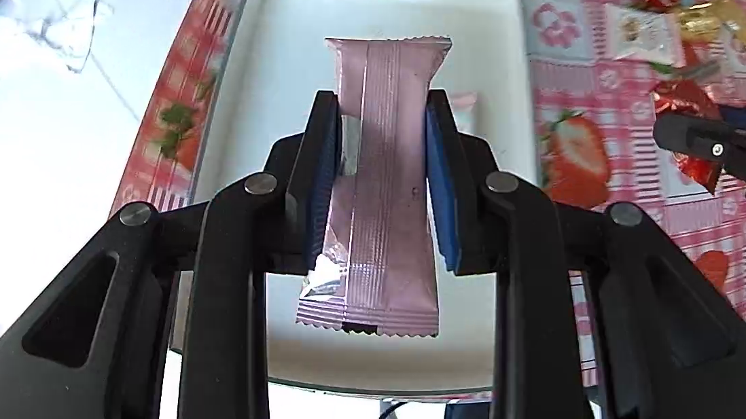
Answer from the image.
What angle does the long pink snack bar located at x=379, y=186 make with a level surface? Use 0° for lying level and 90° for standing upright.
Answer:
1 deg
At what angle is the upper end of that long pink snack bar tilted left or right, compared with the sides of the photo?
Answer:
3 deg right
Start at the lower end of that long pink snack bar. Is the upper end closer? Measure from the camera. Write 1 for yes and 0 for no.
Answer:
0
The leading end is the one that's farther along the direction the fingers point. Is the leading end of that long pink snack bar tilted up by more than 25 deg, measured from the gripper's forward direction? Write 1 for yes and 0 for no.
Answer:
1
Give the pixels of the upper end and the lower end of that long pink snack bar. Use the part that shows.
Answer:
x=386, y=35 and x=372, y=334
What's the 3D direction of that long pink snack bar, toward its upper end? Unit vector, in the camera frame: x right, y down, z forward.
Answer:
x=0.05, y=-0.99, z=0.15
